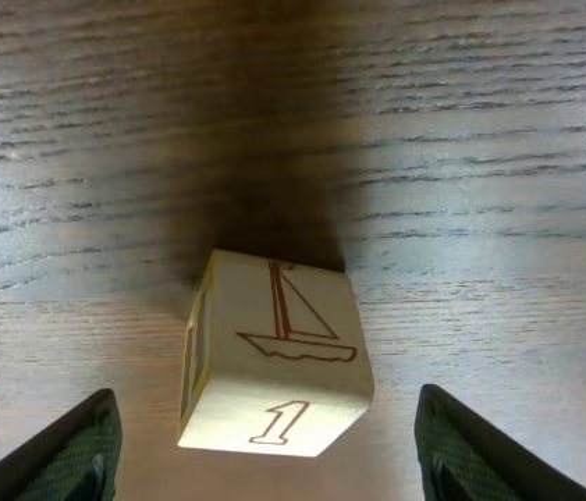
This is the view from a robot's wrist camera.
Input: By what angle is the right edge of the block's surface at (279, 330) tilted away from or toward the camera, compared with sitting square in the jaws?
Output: away by 20 degrees
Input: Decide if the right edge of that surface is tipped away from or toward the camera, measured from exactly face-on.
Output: away
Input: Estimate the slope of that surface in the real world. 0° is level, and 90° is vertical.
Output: 88 degrees
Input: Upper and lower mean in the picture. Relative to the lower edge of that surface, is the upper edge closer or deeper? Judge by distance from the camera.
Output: deeper
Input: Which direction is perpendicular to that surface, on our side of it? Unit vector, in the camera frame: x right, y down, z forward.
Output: (0.39, -0.68, -0.62)
